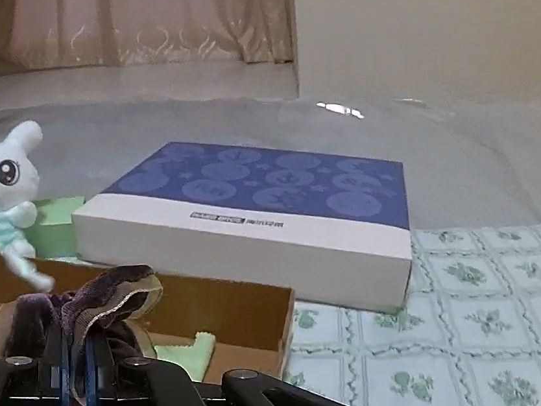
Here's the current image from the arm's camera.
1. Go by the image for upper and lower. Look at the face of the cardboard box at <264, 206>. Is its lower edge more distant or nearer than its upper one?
Nearer.
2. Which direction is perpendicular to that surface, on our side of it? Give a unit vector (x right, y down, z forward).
x=0.02, y=-0.91, z=-0.40
